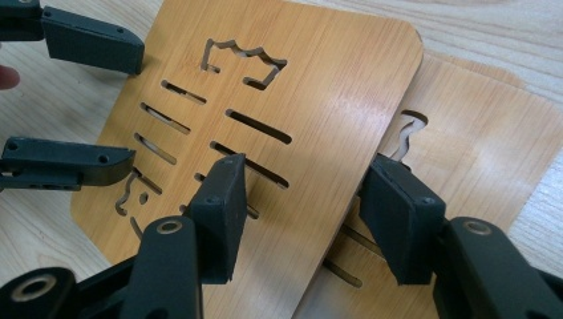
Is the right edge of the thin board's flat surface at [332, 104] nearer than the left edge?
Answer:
yes
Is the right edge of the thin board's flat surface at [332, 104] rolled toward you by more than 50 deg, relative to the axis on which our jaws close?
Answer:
no
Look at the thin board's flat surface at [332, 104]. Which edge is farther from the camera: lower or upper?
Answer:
the upper edge
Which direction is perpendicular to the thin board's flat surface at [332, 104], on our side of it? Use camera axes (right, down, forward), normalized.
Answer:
[-0.42, -0.16, -0.89]
